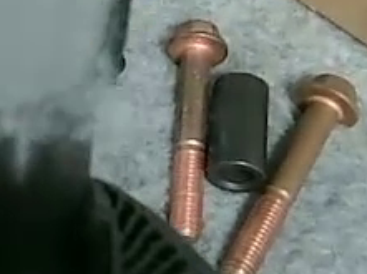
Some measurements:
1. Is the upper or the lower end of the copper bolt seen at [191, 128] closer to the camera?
lower
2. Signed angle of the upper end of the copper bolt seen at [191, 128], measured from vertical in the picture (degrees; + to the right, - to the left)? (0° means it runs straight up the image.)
4
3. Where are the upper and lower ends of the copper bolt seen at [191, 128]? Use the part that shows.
[198, 20] and [183, 239]
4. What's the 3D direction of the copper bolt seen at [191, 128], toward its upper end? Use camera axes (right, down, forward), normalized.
x=0.07, y=-0.88, z=0.47
